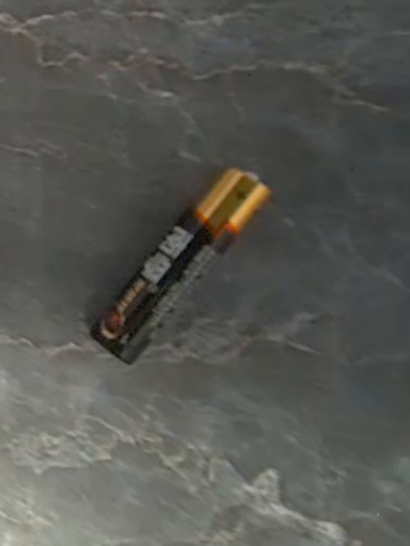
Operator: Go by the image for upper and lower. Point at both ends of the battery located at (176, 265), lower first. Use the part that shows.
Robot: (107, 350) and (251, 173)
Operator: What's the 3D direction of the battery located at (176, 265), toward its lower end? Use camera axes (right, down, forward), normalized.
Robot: (-0.60, 0.80, -0.08)
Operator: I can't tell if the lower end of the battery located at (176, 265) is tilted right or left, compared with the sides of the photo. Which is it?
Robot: left
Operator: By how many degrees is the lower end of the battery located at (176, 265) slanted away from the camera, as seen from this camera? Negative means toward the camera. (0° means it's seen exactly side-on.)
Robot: -4
